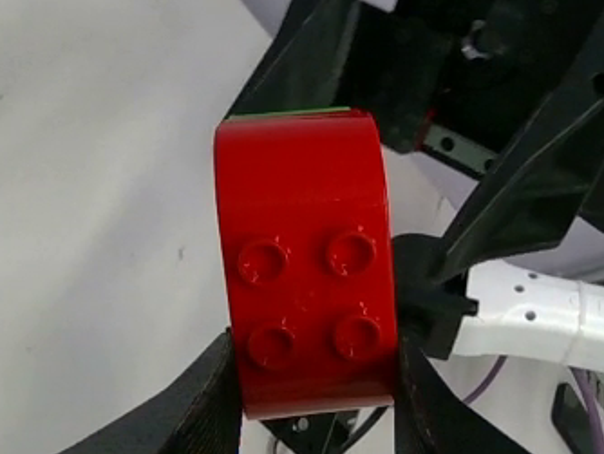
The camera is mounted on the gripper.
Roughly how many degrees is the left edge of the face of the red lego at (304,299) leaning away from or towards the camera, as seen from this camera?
Towards the camera by 1°.
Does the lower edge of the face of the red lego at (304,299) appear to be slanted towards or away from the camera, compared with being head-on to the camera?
Away from the camera.
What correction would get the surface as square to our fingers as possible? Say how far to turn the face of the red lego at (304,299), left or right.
Turn it left by 7°.
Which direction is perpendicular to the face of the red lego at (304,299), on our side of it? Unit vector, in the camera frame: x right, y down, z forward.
x=0.02, y=0.12, z=-0.99
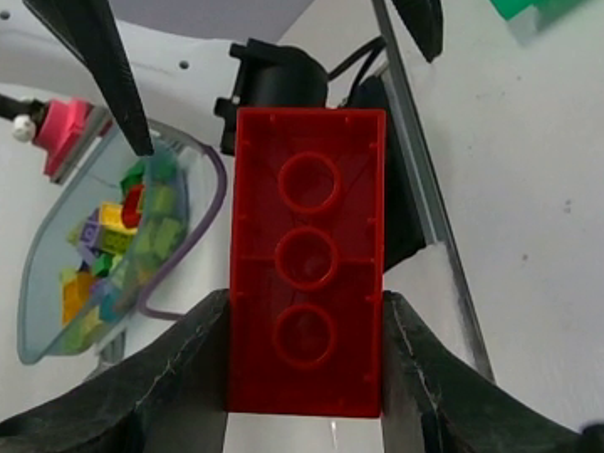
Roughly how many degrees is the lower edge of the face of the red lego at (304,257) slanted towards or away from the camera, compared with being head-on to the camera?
Towards the camera by 5°.
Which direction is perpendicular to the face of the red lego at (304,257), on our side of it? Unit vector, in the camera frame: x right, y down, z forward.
x=-0.06, y=-0.14, z=-0.99
